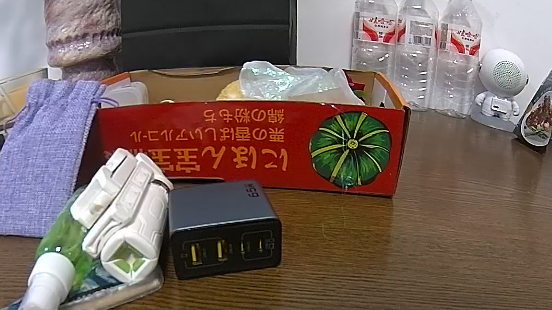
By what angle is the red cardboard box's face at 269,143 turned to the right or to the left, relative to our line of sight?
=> Left by 8°
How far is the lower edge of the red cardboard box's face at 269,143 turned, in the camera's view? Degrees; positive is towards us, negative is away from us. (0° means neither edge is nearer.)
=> -20
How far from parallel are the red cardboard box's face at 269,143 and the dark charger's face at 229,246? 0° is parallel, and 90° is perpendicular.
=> 21°
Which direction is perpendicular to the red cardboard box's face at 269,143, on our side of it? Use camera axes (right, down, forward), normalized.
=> [-0.12, 0.37, -0.92]
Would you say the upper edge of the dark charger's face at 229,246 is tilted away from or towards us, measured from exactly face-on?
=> Towards
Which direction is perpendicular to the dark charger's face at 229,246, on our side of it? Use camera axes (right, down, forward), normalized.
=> [0.22, 0.27, -0.94]
